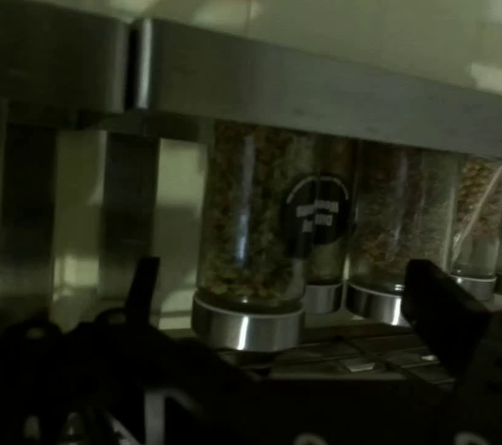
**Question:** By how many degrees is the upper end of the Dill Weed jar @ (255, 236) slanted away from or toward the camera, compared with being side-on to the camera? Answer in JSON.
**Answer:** {"direction": "toward", "degrees": 6}

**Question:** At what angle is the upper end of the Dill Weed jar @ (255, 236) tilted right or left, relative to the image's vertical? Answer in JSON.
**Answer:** {"direction": "right", "degrees": 5}

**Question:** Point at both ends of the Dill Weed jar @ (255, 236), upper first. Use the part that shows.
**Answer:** (264, 123) and (245, 350)

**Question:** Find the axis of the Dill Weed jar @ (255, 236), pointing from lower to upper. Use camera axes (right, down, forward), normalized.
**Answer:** x=0.08, y=-0.99, z=-0.07

